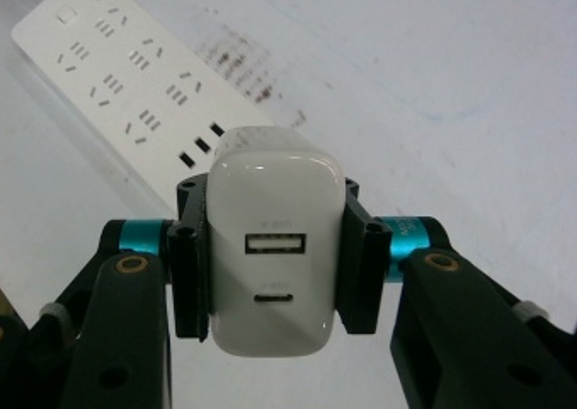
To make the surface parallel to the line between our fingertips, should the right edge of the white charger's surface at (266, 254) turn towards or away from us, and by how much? turn it away from us by 1°
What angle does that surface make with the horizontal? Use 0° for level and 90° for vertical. 29°
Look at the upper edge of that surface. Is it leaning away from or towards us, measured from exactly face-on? towards
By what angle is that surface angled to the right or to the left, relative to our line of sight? right by 5°
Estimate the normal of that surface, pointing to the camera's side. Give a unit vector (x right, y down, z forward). [0.14, 0.25, -0.96]
